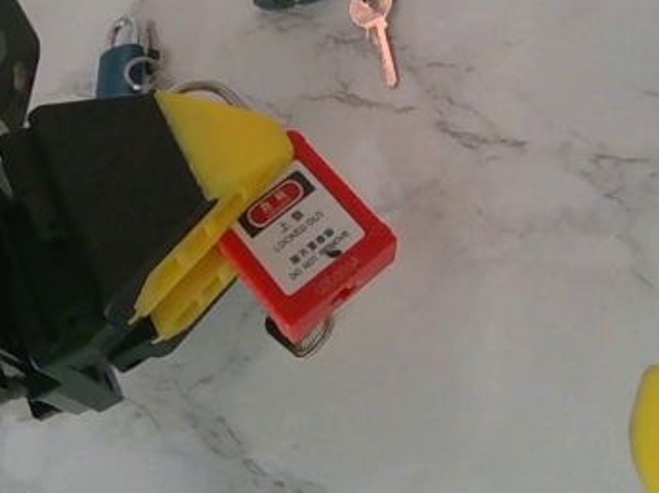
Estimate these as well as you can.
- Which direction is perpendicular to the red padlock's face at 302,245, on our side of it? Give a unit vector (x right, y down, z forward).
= (-0.01, -0.31, -0.95)
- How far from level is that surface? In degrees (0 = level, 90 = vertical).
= 34 degrees.
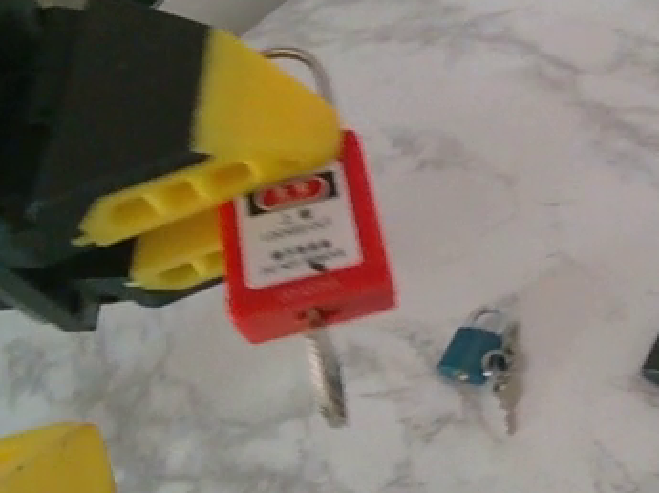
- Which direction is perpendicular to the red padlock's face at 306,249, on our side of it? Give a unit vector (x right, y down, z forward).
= (-0.16, -0.41, -0.90)
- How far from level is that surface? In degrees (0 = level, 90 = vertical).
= 27 degrees.
